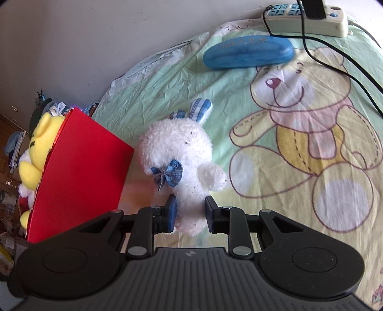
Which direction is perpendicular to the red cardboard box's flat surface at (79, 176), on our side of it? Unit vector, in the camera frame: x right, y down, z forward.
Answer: [0.85, -0.03, -0.53]
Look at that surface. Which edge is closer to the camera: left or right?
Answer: left
